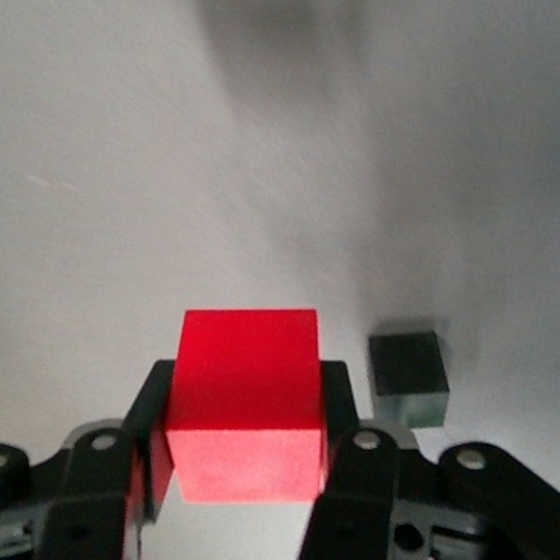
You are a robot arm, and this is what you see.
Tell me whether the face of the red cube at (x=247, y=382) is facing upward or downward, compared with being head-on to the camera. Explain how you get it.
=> Normal (right, down, forward): [-0.05, -0.60, -0.80]
Result: up
